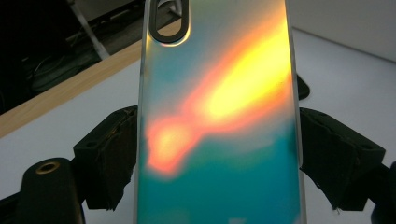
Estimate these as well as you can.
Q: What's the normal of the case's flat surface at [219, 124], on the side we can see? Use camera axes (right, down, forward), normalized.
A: [-0.03, -0.12, -0.99]
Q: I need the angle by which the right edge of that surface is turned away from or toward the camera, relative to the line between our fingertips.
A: 2 degrees toward the camera
